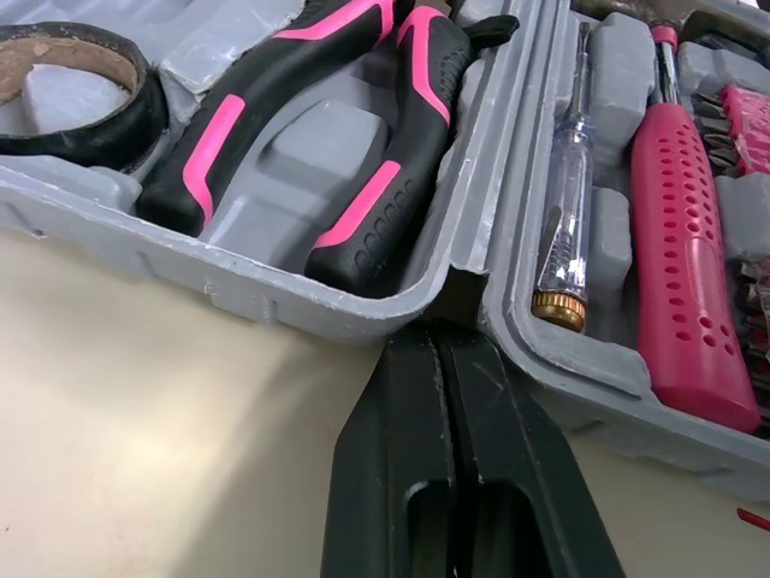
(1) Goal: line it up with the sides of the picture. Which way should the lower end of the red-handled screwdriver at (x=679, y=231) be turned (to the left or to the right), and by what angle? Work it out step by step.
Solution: Ends: lower (x=696, y=429); upper (x=660, y=24)
Result: Turn it 5 deg left
